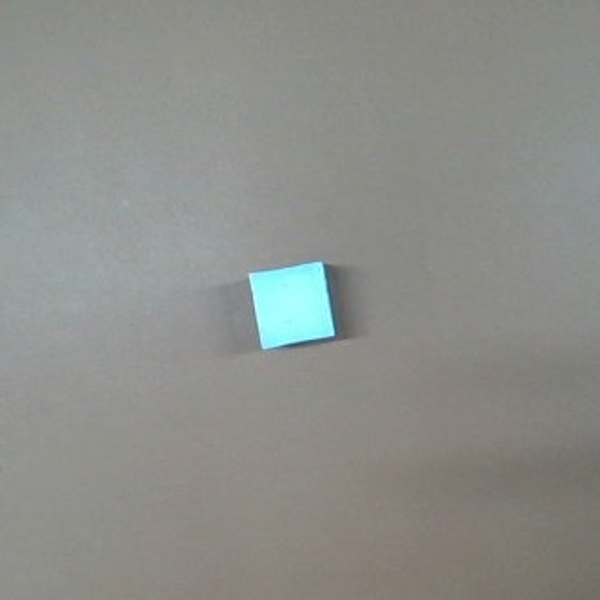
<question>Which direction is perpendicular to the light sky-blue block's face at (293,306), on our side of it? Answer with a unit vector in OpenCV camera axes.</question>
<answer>[-0.04, -0.02, -1.00]</answer>
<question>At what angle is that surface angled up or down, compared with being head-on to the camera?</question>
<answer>1° up.</answer>
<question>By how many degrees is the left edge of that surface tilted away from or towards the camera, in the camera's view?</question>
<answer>3° away from the camera.</answer>
